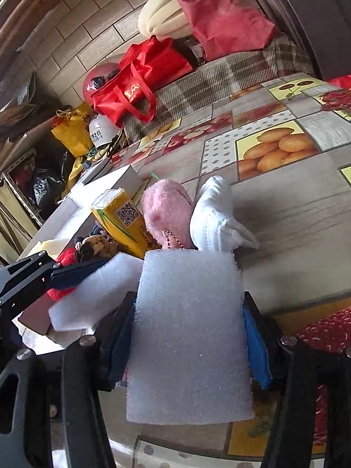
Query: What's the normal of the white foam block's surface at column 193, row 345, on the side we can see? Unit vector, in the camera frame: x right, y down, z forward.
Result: x=-0.03, y=-0.64, z=-0.76
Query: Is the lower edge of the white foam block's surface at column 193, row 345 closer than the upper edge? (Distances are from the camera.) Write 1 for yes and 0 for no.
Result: 1
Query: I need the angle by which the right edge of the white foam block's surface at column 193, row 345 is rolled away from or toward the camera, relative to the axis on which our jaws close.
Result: 0 deg
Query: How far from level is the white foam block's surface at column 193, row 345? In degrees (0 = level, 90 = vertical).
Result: 32 deg
